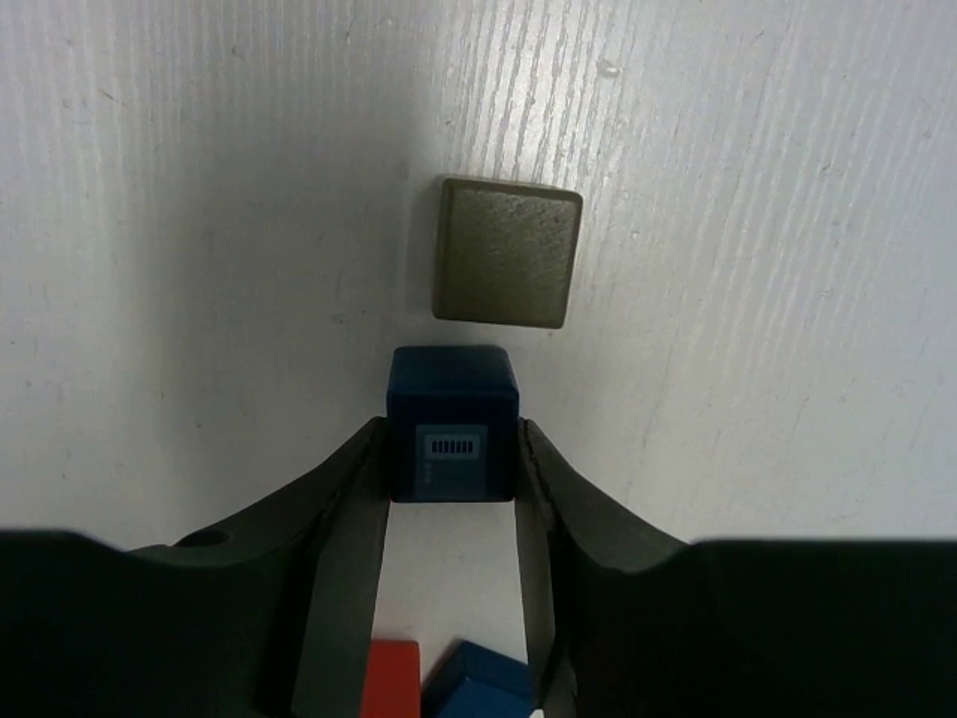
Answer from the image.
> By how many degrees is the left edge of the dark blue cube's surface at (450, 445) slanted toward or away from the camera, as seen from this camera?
Toward by 2 deg
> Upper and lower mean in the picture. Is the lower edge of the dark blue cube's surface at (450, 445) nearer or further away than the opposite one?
Further away
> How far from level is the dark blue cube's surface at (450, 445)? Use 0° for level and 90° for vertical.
4 deg
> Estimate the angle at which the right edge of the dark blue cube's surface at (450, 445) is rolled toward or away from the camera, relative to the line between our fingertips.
Away by 4 deg
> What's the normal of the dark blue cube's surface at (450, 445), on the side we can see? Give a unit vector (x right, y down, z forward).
x=0.07, y=0.27, z=-0.96
